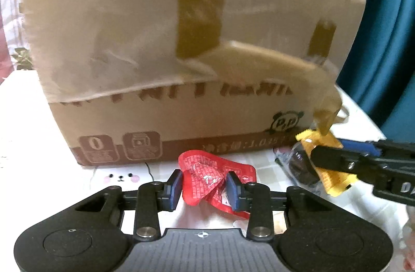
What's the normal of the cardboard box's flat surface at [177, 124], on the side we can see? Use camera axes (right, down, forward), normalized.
(0.24, 0.76, -0.61)
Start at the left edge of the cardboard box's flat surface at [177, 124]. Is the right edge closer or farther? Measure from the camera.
farther
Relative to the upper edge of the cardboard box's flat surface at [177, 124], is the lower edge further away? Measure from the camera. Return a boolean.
true
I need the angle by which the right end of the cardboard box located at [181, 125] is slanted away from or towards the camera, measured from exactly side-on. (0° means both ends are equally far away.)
away by 12 deg
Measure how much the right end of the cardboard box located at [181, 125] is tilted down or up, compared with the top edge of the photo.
up by 5 deg
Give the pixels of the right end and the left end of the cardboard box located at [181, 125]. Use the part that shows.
[312, 113] and [51, 138]
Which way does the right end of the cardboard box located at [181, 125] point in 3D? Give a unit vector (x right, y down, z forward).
(0.96, -0.11, 0.25)
